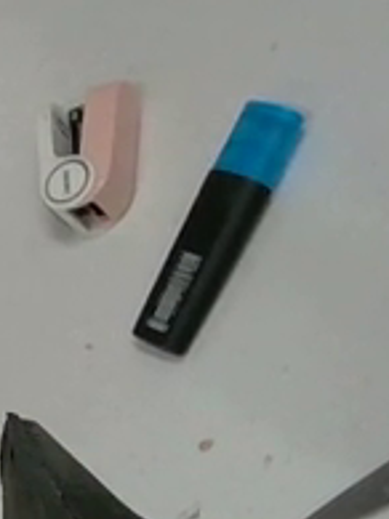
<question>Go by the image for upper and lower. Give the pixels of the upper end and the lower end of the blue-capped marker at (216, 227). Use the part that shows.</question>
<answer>(282, 104) and (153, 345)</answer>
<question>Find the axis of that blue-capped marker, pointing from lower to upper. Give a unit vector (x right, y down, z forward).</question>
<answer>(0.45, -0.87, 0.18)</answer>
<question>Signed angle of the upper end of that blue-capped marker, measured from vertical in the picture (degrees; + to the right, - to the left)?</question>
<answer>28</answer>
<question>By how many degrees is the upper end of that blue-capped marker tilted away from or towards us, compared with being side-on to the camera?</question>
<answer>Away by 12 degrees</answer>
